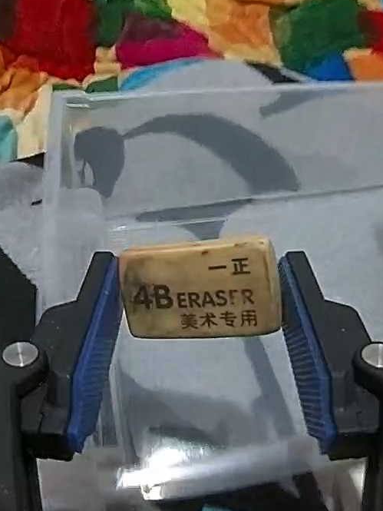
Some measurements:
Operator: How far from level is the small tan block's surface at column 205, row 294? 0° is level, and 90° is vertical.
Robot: 55 deg
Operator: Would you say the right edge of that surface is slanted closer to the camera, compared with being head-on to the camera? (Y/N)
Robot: Y
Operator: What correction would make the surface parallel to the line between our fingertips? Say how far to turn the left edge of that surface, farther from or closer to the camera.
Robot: Turn it closer to the camera by 20 deg
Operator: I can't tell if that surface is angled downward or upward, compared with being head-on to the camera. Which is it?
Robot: Downward
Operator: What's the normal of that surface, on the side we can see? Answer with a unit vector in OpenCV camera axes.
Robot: [-0.35, 0.22, -0.91]
